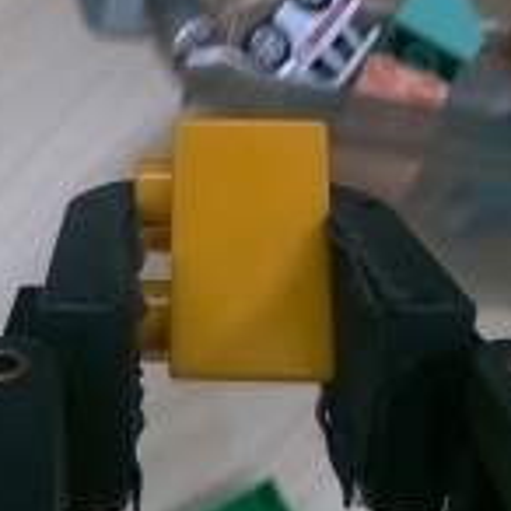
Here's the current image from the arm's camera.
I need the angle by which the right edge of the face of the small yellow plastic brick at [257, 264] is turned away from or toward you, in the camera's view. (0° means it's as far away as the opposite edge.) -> 6° away
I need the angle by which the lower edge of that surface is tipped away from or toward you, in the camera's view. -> 6° toward
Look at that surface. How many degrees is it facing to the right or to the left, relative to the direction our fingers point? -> 2° left
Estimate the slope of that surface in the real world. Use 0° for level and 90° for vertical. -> 15°
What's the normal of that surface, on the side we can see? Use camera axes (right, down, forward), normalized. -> x=0.10, y=-0.12, z=-0.99
